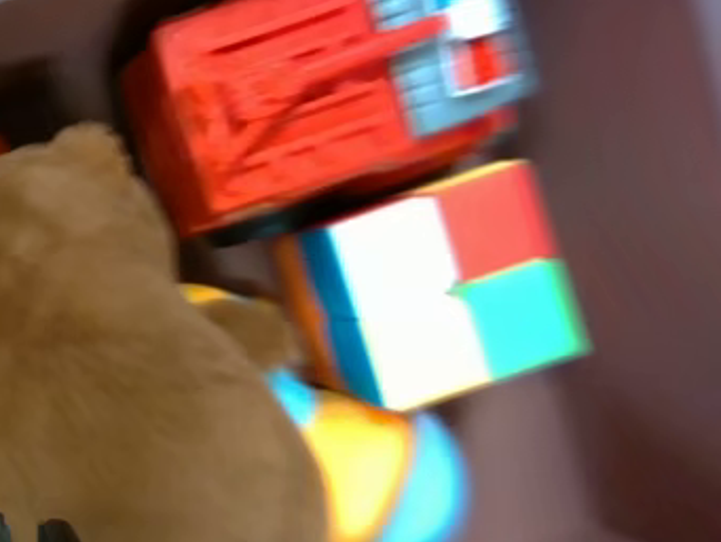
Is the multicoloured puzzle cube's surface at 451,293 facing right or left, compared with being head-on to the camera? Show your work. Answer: Normal (right, down, forward): (0.41, 0.02, -0.91)
Result: Right
